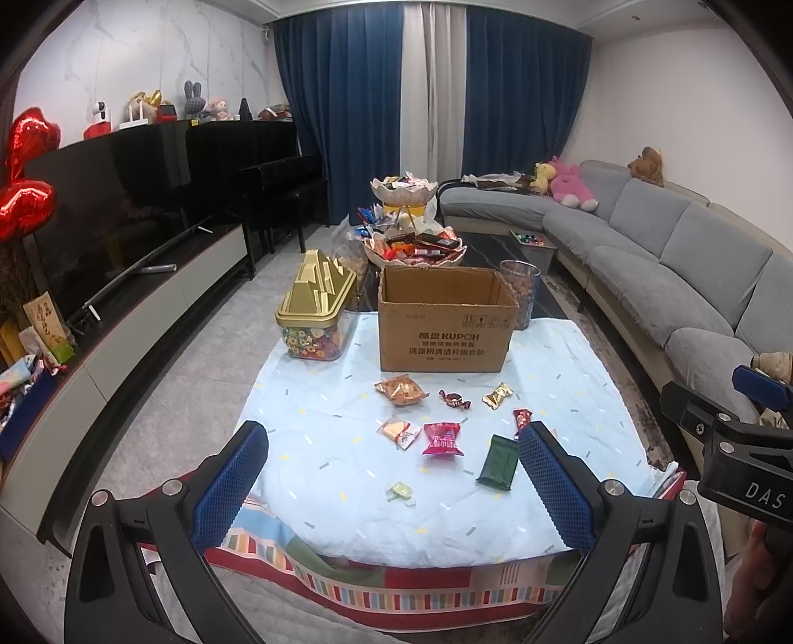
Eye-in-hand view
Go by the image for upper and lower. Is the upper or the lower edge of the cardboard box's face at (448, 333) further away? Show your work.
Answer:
Normal (right, down, forward): [-0.03, 0.58, -0.81]
Result: lower
